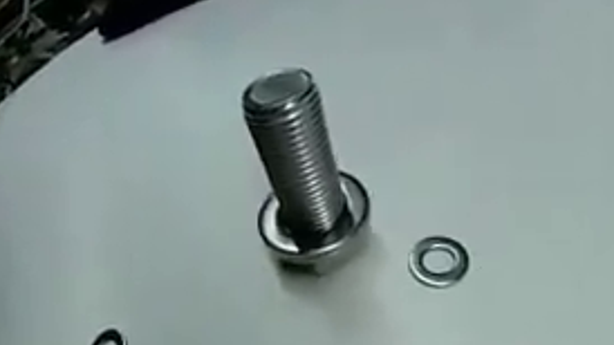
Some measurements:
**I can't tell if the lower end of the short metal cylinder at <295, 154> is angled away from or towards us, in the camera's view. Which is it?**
away

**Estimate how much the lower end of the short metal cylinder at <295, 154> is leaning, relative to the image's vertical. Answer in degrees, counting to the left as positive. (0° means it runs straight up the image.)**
-17

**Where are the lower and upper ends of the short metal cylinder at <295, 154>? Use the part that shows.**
<321, 236> and <272, 74>

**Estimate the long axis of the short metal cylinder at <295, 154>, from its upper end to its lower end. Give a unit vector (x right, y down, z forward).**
(0.22, 0.72, 0.66)

